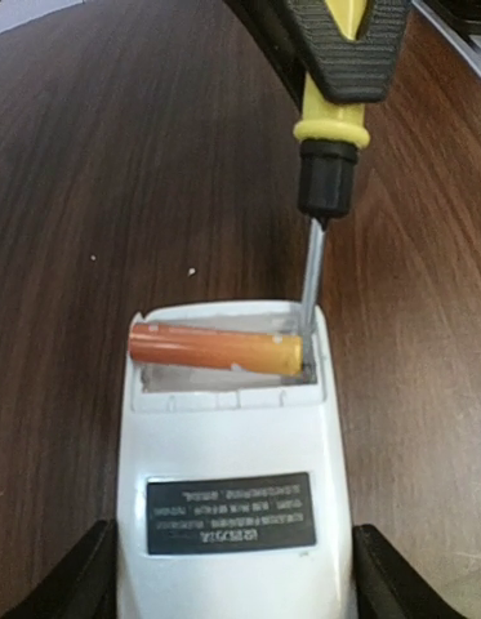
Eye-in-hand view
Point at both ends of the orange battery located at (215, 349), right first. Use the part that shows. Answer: (302, 358) and (129, 340)
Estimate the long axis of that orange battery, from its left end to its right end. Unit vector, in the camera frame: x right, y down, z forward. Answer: x=0.99, y=0.09, z=-0.07
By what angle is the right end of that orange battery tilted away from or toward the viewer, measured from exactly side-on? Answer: 7° toward.
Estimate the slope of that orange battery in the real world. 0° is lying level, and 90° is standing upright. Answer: 8°.
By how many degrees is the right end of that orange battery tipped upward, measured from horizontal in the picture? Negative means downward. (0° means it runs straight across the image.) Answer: -6
